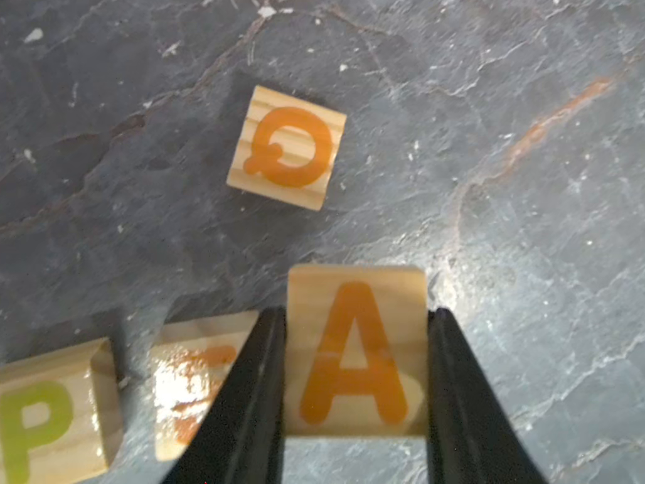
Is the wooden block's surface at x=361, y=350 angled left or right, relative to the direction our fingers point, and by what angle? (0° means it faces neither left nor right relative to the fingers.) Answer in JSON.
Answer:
{"direction": "right", "degrees": 3}
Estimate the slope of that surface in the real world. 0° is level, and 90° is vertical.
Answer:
14 degrees
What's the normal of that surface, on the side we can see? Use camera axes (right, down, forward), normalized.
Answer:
(-0.03, 0.05, -1.00)
